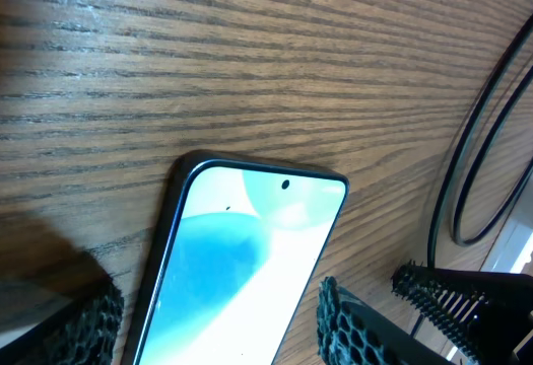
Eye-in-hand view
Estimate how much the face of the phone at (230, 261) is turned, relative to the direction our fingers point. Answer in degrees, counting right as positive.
31
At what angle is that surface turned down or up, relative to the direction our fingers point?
1 degree down
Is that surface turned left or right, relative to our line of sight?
right
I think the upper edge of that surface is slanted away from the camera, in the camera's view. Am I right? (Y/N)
N
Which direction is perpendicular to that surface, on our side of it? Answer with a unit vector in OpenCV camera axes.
x=0.61, y=0.39, z=-0.69
